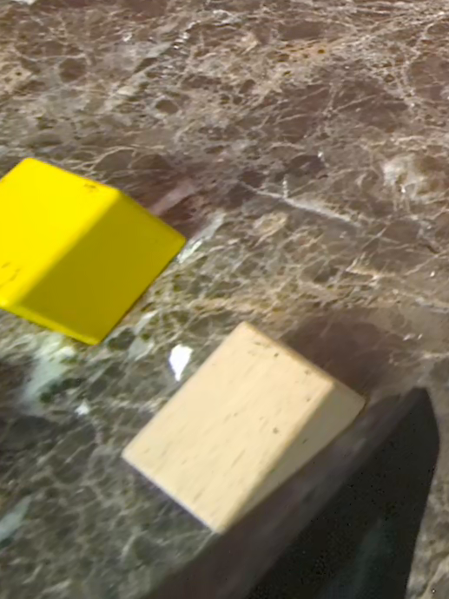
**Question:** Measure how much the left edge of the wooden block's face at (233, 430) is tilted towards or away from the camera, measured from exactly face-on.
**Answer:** away by 31°

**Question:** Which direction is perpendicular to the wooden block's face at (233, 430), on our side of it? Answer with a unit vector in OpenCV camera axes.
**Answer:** [-0.52, -0.32, -0.79]

